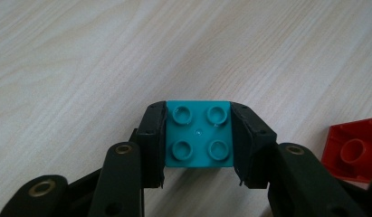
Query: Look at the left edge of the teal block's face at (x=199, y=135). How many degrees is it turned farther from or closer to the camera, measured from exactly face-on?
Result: closer by 6°
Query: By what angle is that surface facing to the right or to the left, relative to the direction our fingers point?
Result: 0°
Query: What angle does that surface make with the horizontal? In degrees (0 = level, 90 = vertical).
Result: 2°
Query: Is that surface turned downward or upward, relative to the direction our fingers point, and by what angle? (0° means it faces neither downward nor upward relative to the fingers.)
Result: up by 32°
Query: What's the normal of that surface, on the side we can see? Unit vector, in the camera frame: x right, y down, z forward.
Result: (0.04, -0.26, -0.97)
